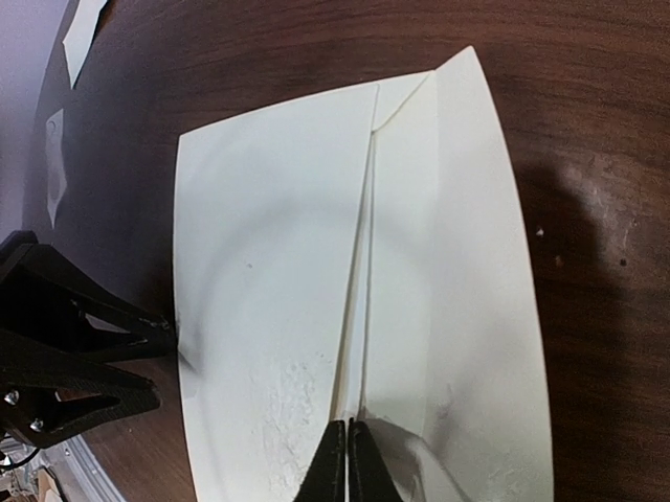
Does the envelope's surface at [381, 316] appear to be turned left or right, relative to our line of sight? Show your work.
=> Normal (right, down, forward): (-0.55, 0.00, -0.83)
Result: left
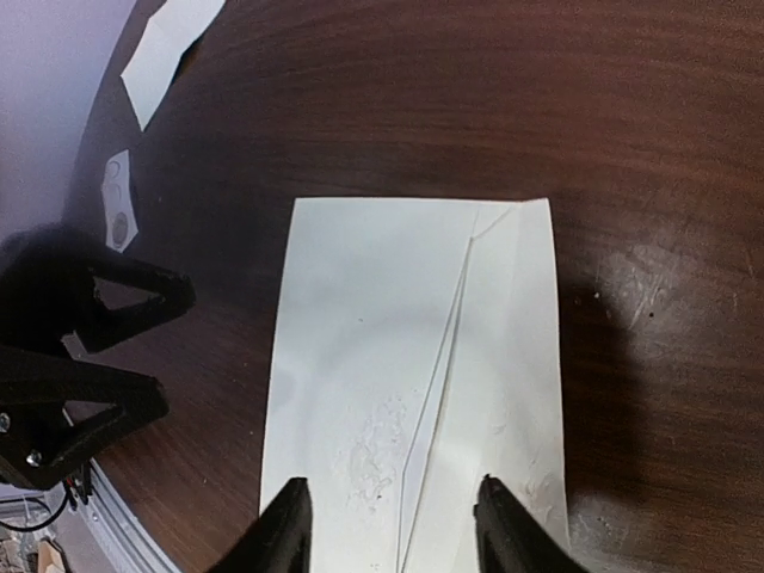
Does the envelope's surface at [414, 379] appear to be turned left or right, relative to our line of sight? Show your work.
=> Normal (right, down, forward): (-0.52, -0.10, -0.85)
Result: left
